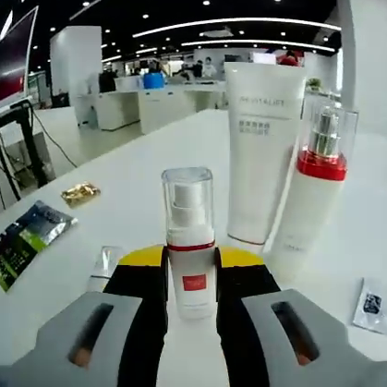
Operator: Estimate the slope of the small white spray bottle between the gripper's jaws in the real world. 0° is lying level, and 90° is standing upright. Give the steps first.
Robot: Ends: upper (185, 167); lower (199, 319)
Axis, lower to upper (right, down, forward): [-0.07, -0.95, -0.31]
Up: [-0.03, -0.83, -0.56]
Result: 74 deg
